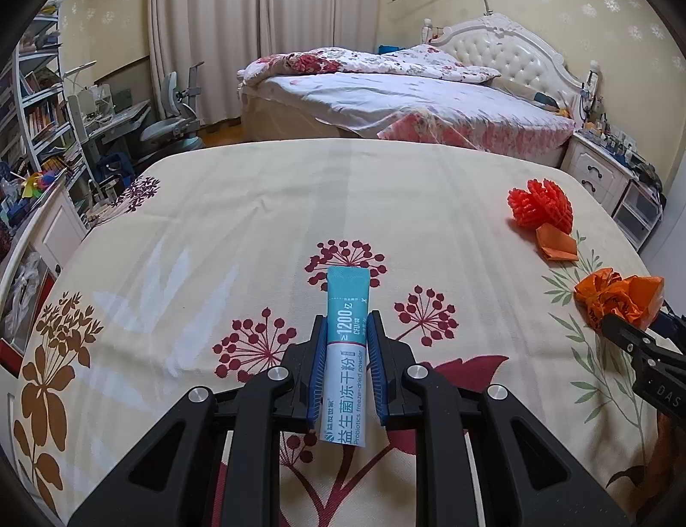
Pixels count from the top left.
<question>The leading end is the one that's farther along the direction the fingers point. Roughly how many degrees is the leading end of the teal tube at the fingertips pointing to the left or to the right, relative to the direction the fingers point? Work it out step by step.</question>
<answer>Ends: upper (348,266); lower (342,445)
Axis, lower to upper (right, down, forward): [0.04, -0.77, 0.63]
Fingers: [0.00, -0.28, 0.96]
Result: To the right by 2°</answer>
